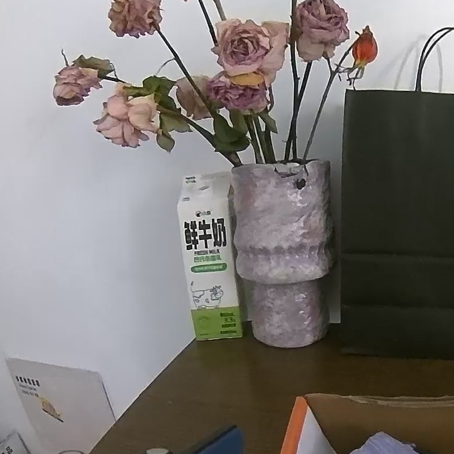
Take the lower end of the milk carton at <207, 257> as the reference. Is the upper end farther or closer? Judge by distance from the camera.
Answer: closer
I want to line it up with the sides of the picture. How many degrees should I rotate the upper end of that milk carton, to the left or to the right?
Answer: turn it to the right by 7°
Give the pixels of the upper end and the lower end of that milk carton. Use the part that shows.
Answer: <200, 174> and <219, 340>
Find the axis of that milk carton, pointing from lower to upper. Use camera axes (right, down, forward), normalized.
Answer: [-0.11, -0.99, -0.12]
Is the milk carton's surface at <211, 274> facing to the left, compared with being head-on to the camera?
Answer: yes
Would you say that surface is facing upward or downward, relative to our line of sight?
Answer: downward
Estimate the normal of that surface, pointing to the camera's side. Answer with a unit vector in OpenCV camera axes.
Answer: [-0.20, 0.14, -0.97]
